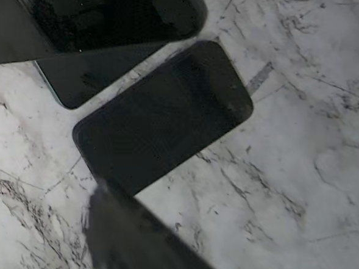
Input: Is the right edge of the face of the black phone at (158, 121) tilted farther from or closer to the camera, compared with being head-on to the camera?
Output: Farther.
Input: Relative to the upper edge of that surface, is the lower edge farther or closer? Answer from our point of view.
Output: Farther.
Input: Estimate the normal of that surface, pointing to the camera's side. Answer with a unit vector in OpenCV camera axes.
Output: x=0.60, y=0.24, z=-0.77
